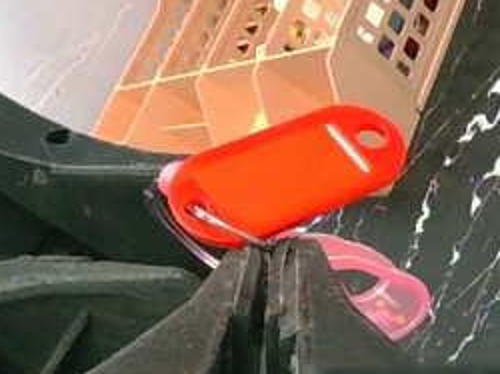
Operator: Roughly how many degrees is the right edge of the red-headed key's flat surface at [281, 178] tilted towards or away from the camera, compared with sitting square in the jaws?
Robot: towards by 4 degrees
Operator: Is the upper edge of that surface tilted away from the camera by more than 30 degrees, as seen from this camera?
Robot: no
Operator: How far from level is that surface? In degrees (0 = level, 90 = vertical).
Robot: 45 degrees
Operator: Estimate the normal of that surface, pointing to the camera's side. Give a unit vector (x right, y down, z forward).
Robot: x=-0.12, y=-0.34, z=-0.93
